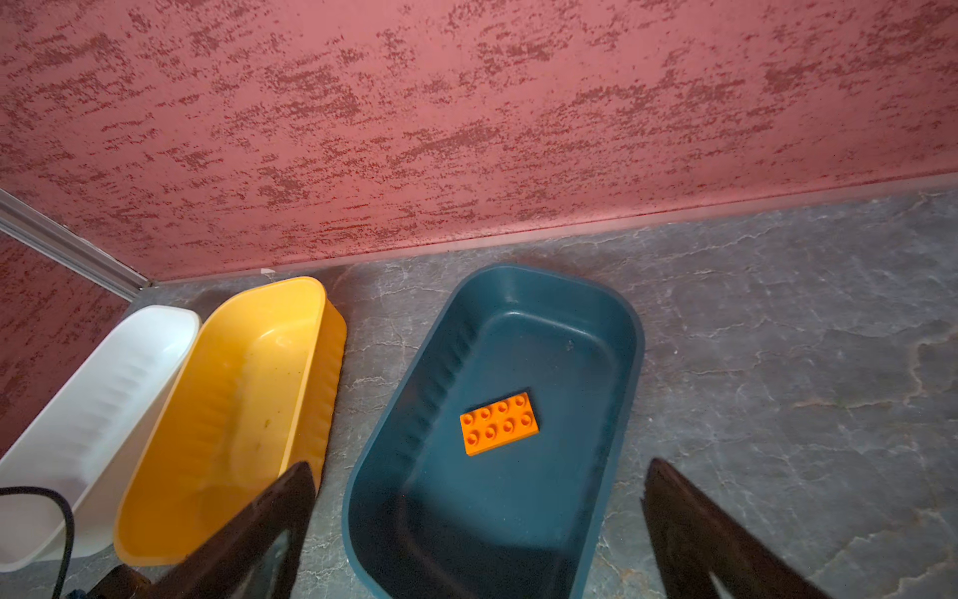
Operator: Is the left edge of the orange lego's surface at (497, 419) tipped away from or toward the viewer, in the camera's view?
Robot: Away.
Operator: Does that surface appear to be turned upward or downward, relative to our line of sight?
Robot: Up.
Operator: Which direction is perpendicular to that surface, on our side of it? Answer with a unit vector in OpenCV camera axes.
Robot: [-0.26, -0.52, -0.81]
